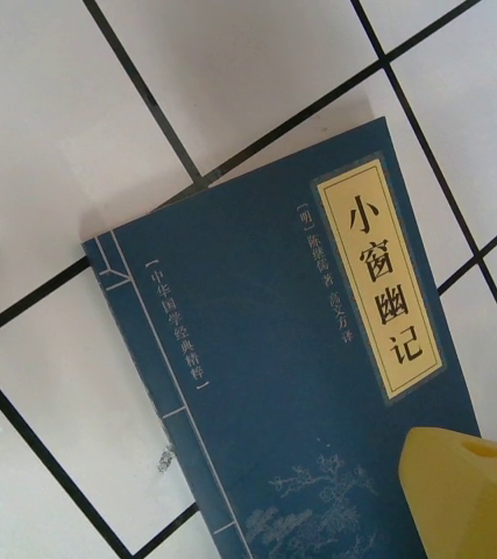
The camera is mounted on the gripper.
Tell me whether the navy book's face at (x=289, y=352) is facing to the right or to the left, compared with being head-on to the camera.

To the right.

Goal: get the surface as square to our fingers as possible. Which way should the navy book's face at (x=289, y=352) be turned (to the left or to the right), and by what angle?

Turn it 18° to the left.

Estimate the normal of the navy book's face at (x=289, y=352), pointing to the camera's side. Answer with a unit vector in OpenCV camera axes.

x=0.44, y=0.04, z=-0.90

